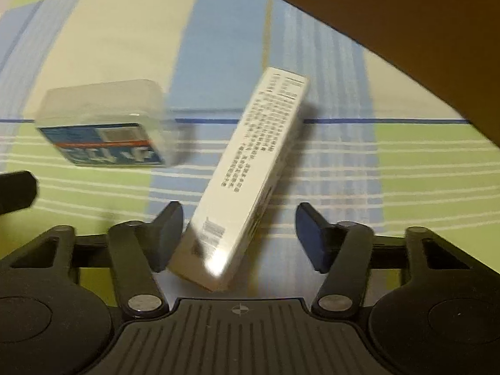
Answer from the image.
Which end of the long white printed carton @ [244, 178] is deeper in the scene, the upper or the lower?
Upper
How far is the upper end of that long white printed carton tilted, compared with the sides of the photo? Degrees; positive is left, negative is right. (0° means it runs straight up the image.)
-25
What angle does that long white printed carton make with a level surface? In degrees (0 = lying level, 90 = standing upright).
13°
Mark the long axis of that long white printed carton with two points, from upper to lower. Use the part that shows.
[292, 71] and [195, 284]
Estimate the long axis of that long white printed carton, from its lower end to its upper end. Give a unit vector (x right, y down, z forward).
[0.36, -0.82, 0.45]
